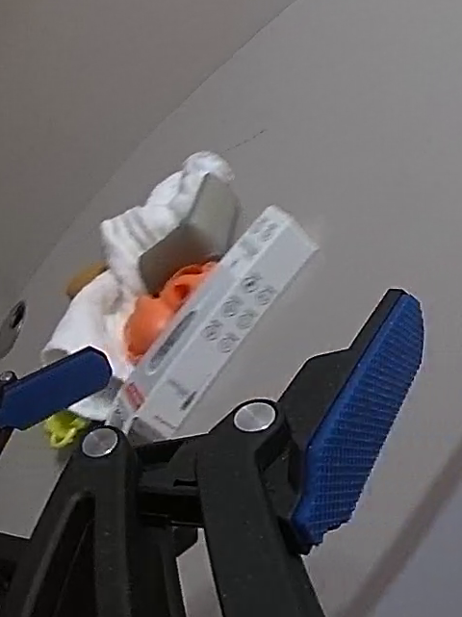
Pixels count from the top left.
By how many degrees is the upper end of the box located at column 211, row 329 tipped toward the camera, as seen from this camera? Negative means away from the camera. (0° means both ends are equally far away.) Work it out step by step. Ends: upper column 298, row 223; lower column 132, row 438
Axis, lower to upper (right, down, forward): x=0.65, y=-0.76, z=-0.04
Result: 5
